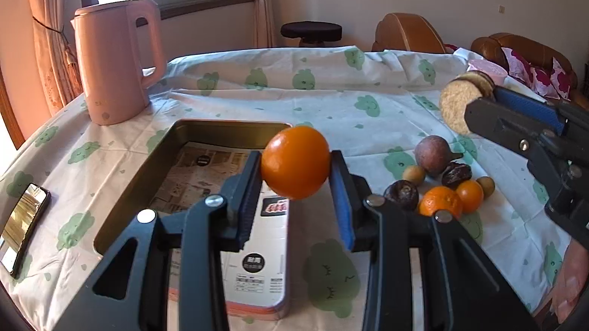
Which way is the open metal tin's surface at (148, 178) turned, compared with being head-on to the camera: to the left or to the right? To the right
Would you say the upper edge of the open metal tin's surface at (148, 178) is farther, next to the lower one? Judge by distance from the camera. No
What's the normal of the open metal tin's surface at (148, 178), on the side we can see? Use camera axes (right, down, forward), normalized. [1.00, 0.09, 0.03]
